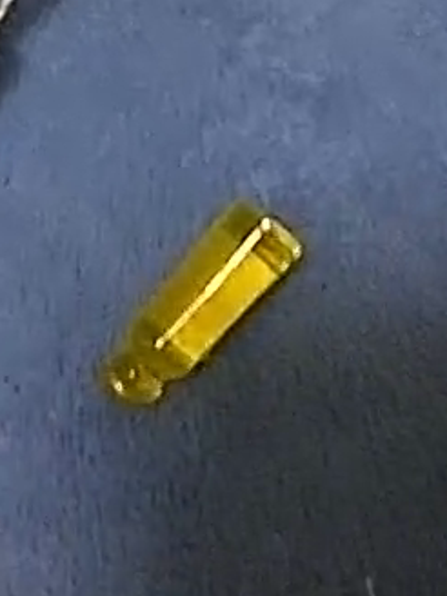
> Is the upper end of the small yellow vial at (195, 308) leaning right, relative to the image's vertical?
Yes
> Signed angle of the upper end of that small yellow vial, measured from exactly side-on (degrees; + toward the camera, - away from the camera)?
1
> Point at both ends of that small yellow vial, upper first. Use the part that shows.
(273, 213) and (116, 402)
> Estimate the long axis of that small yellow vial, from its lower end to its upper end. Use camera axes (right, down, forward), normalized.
[0.63, -0.78, 0.01]
